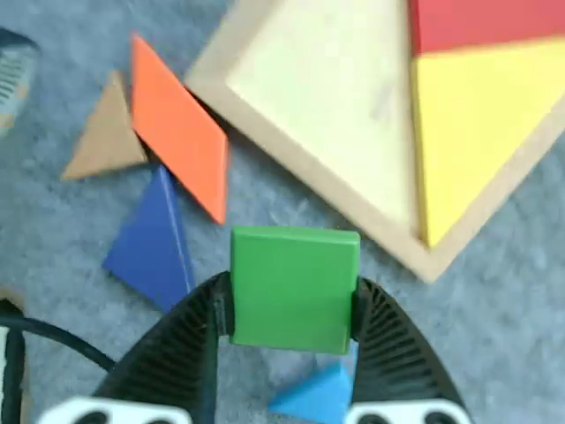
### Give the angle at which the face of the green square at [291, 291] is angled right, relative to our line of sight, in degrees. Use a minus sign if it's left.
-4

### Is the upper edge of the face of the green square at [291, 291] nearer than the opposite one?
Yes.

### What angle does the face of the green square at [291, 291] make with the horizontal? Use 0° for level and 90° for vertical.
2°.

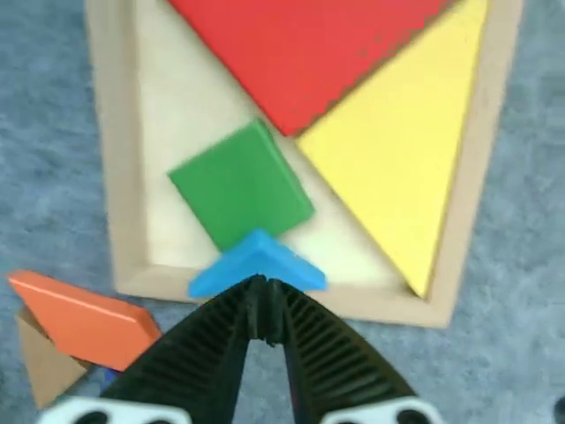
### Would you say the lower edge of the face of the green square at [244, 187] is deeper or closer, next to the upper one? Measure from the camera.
Deeper.

